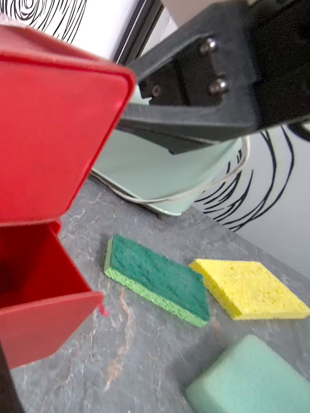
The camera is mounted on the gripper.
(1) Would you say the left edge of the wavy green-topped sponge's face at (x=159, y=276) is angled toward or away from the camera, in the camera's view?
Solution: toward
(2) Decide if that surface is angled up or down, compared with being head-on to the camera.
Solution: up
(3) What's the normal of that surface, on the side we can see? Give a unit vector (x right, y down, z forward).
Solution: (0.54, -0.73, -0.43)
